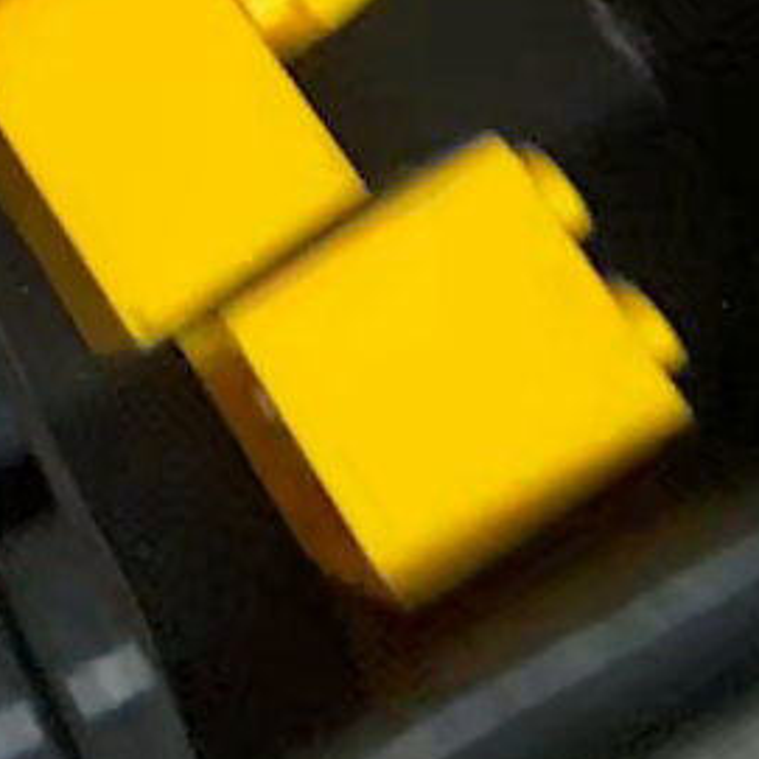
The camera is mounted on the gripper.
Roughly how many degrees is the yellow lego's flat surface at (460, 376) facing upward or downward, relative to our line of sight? 1 degree upward
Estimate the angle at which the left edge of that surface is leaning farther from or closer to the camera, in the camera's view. 19 degrees closer to the camera
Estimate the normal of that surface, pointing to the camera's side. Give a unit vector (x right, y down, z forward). (0.29, -0.01, -0.96)
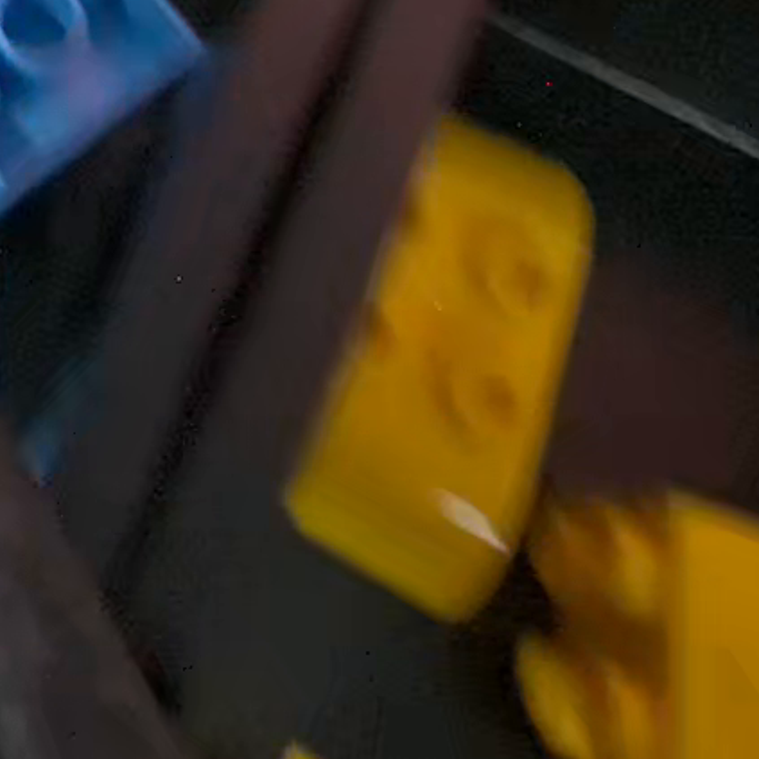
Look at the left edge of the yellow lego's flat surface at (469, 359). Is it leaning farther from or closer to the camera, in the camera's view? closer to the camera
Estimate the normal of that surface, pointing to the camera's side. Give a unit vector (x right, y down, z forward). (0.33, -0.08, -0.94)
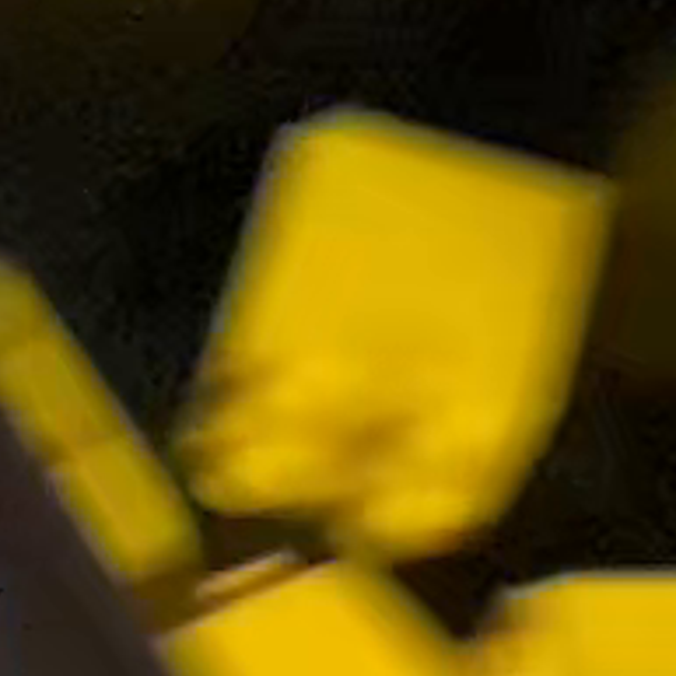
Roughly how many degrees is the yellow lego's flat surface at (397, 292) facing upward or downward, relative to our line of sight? 31 degrees upward
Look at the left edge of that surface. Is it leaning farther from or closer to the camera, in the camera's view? closer to the camera
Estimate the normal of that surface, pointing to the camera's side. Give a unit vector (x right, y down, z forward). (0.21, -0.49, -0.85)
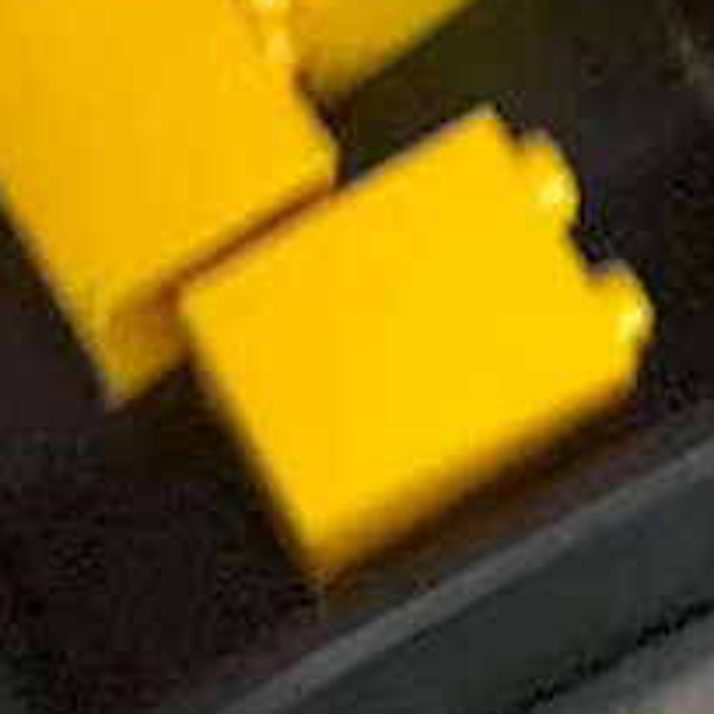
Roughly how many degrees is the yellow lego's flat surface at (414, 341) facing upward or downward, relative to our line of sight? 16 degrees upward
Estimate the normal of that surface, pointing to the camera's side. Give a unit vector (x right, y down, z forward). (0.00, -0.27, -0.96)
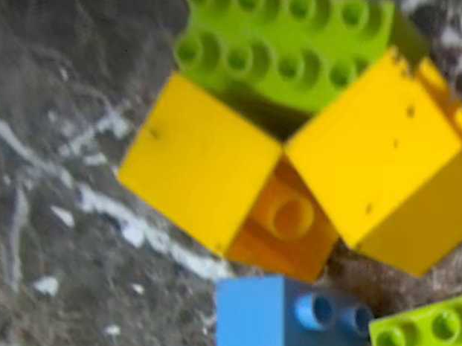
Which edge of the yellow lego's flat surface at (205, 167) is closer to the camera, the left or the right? the right edge
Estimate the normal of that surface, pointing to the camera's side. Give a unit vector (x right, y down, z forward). (-0.70, -0.30, -0.65)
